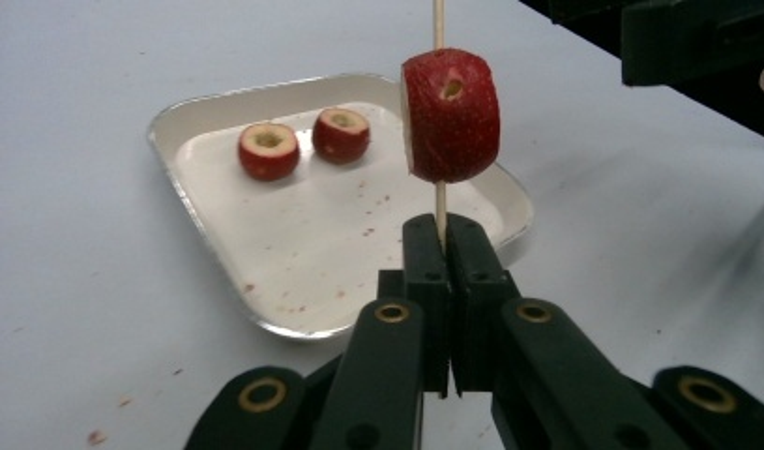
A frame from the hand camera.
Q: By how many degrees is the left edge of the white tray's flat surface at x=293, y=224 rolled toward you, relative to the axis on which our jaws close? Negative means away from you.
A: 12
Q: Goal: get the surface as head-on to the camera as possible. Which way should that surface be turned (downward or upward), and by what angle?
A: Turn it down by 42 degrees
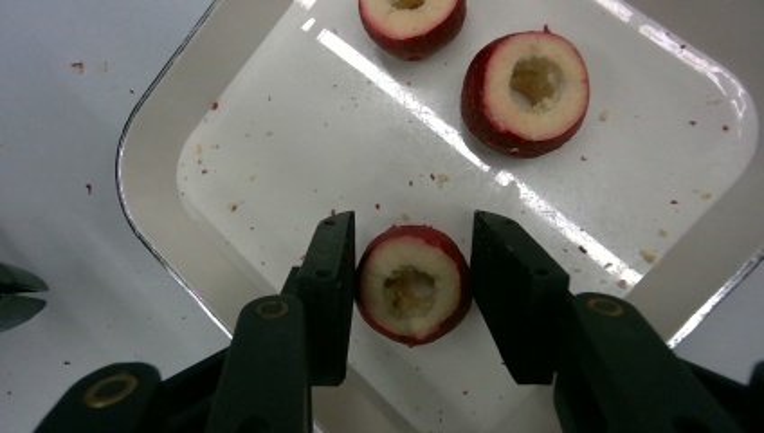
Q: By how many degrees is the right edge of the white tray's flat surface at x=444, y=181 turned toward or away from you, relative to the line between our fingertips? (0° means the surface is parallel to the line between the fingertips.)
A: Toward by 12 degrees
